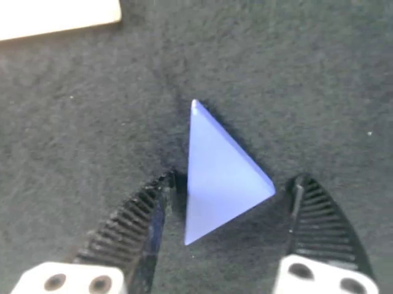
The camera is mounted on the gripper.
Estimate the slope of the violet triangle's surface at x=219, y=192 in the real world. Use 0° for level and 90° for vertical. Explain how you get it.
Normal (right, down, forward): [-0.10, 0.42, -0.90]
Up: [-0.04, 0.48, -0.88]
Result: 5 deg
